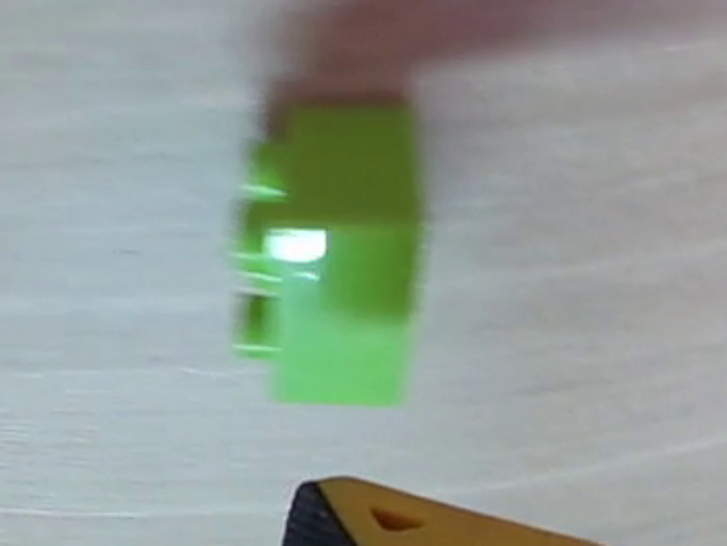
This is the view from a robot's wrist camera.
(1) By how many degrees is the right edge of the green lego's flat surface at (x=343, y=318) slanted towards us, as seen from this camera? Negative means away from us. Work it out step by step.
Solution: Normal (right, down, forward): x=0.03, y=0.60, z=-0.80
Result: -1
